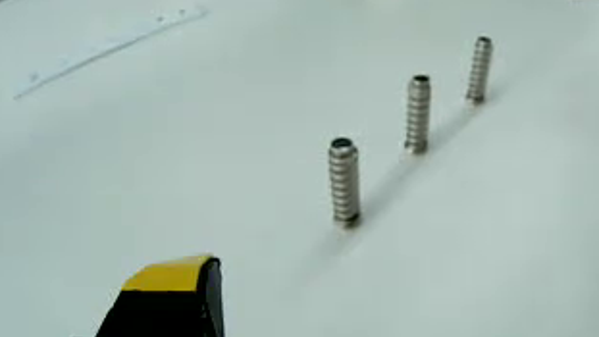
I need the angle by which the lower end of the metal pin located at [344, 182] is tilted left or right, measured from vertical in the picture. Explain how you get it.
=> Ends: lower [347, 226]; upper [342, 137]
Result: Right by 3°
